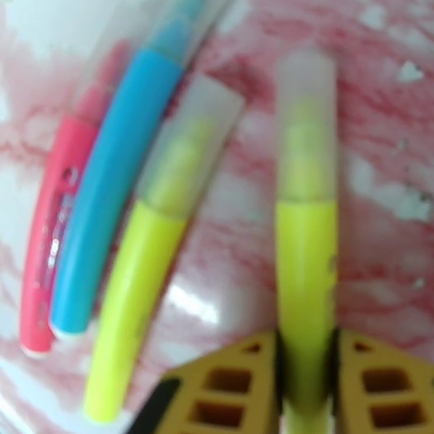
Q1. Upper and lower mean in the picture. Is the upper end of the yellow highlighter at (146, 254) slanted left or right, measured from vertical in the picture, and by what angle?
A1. 20° right.

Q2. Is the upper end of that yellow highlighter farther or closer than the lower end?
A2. Closer.

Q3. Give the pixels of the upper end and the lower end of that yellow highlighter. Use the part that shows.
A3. (223, 84) and (99, 423)

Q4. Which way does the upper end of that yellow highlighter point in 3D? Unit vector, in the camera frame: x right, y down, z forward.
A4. [0.42, -0.88, -0.21]

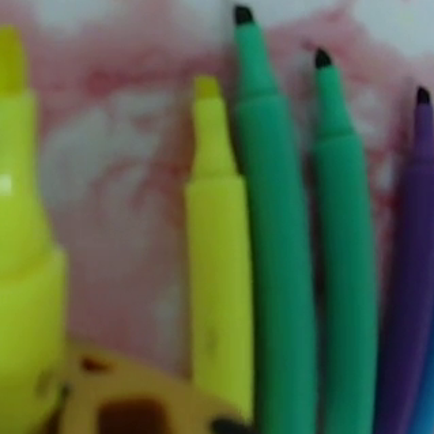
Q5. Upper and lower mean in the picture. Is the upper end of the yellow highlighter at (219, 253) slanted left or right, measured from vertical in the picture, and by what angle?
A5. 3° left.

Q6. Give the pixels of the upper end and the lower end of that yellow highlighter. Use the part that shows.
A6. (201, 76) and (222, 425)

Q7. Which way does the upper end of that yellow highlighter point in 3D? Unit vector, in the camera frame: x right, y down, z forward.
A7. [-0.10, -0.99, 0.04]

